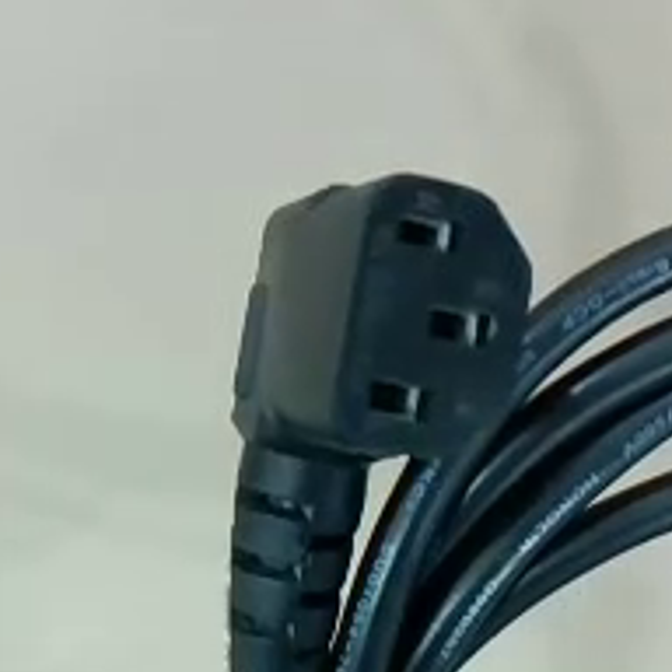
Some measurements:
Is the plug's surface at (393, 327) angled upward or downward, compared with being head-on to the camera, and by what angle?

Down by 13 degrees.

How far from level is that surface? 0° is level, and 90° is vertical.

15 degrees.

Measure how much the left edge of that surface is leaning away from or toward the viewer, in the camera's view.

Toward by 16 degrees.

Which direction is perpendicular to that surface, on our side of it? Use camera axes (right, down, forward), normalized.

(0.23, 0.22, -0.95)

